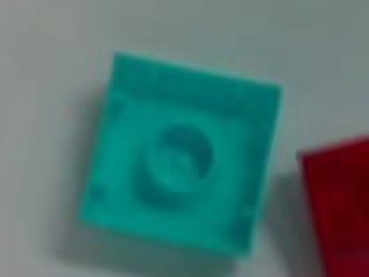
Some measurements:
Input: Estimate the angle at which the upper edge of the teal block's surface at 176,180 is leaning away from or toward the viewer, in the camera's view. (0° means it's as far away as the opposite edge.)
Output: Away by 10 degrees
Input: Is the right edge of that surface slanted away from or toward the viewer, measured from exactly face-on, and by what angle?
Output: Toward by 5 degrees
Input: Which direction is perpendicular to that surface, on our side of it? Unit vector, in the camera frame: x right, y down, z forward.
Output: (-0.08, -0.21, -0.97)
